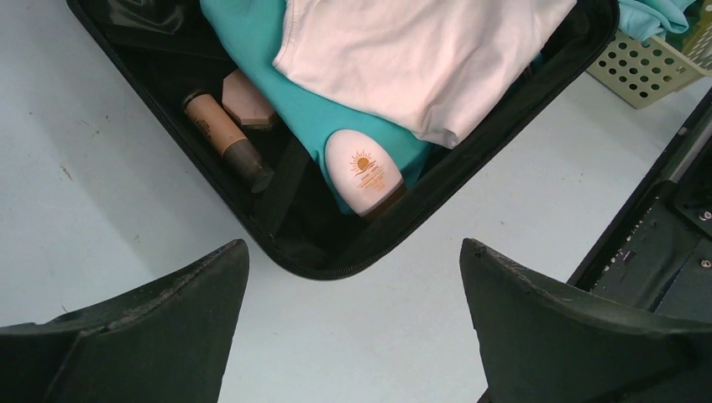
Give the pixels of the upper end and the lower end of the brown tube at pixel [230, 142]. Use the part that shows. [189, 94] and [267, 187]
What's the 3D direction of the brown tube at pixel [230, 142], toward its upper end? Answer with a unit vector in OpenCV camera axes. x=-0.65, y=-0.74, z=0.13
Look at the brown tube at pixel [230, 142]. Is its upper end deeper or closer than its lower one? Deeper
